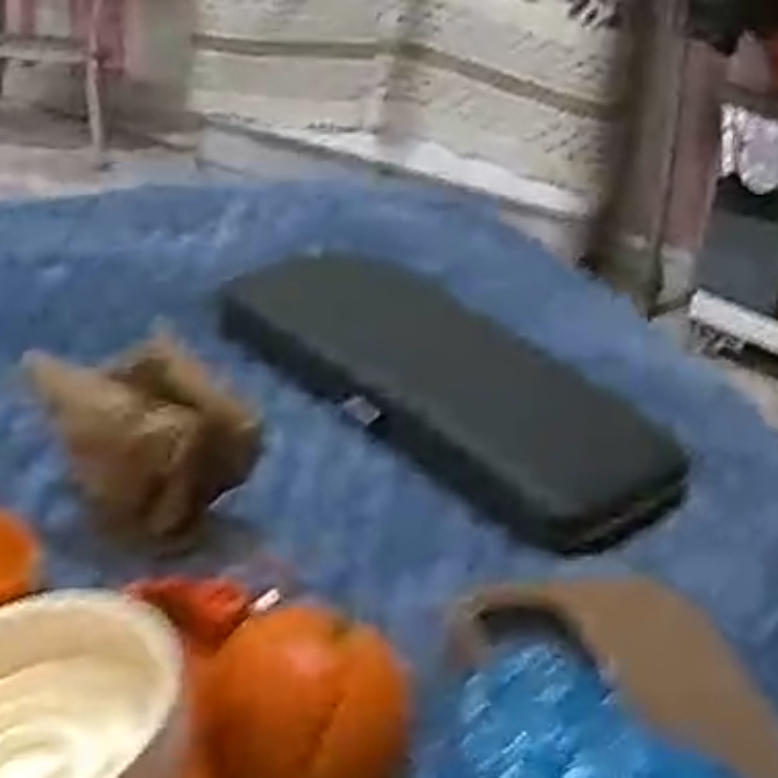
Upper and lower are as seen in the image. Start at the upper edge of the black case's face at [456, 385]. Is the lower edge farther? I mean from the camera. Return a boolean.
false
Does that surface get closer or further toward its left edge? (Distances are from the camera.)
closer
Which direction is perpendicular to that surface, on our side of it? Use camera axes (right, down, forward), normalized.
[0.19, -0.87, -0.45]
